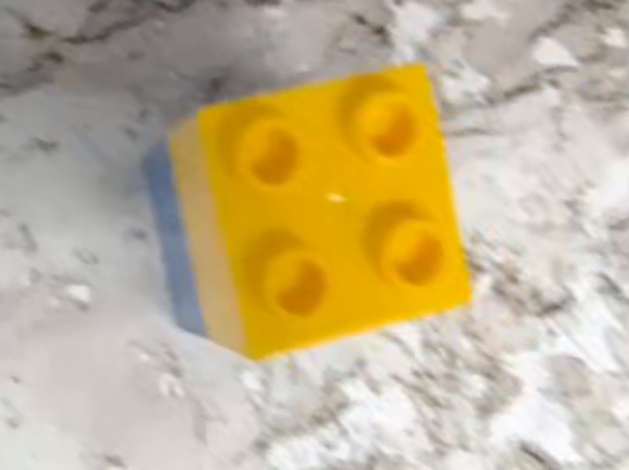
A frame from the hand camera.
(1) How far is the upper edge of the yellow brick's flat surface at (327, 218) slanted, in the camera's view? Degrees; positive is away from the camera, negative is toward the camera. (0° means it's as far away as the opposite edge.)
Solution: -2
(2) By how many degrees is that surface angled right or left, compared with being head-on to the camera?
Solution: 11 degrees right
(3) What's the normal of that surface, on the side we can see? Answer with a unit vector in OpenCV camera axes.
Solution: x=0.18, y=0.04, z=-0.98
